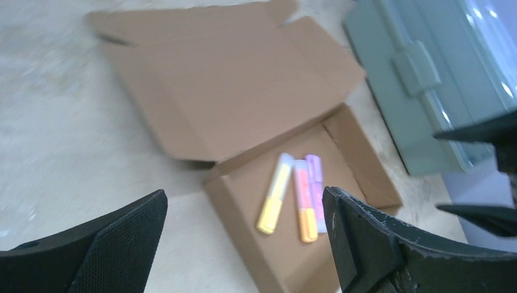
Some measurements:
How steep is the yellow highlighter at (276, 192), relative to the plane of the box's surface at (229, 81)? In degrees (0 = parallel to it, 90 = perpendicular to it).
5 deg
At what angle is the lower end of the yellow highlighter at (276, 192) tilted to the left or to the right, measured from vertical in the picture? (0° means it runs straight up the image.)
17 deg to the left
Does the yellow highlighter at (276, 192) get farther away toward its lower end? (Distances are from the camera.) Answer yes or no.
No
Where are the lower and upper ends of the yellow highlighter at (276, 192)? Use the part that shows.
(264, 233) and (288, 154)
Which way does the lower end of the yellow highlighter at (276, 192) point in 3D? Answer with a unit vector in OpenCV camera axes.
(-0.30, 0.77, -0.56)
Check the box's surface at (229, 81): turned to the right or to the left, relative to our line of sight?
To the right
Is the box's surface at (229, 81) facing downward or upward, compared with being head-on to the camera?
Upward
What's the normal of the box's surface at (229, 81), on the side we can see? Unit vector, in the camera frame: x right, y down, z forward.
(0.33, -0.54, -0.78)
